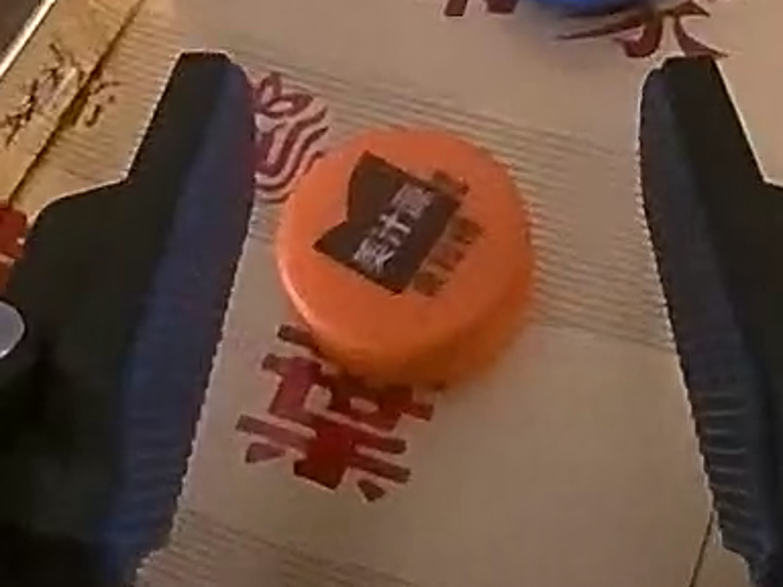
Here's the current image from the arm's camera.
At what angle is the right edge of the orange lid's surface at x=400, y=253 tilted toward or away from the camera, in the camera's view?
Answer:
toward by 8°
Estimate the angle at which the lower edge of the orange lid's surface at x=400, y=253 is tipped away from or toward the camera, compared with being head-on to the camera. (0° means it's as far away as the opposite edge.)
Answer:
toward by 20°
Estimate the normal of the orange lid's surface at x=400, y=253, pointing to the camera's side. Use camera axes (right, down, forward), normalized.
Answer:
[-0.14, -0.30, -0.94]
